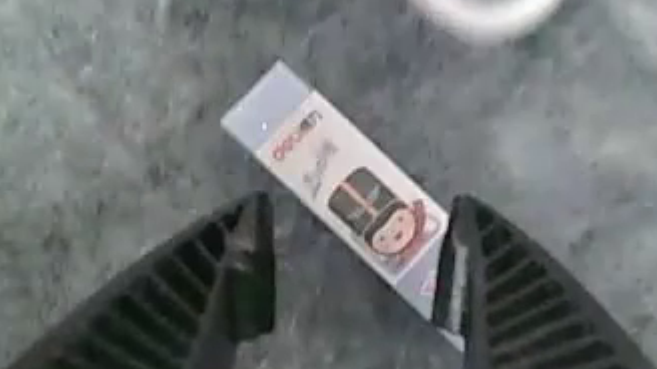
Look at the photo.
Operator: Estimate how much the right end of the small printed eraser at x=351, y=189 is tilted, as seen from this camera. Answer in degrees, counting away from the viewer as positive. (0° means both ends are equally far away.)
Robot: 3
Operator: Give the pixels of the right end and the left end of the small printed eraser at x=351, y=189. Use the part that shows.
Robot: x=456, y=291 and x=250, y=89
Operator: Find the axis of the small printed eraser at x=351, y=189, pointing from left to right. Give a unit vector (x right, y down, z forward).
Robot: x=0.71, y=0.70, z=0.04
